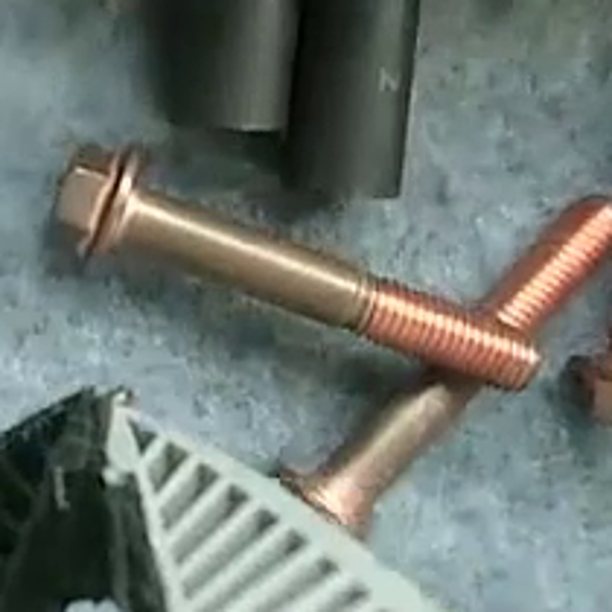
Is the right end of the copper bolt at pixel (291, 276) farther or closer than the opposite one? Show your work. Ends: right (537, 370); left (58, 187)
Axis, left to right (right, down, forward): x=0.89, y=0.34, z=0.29
Result: Farther
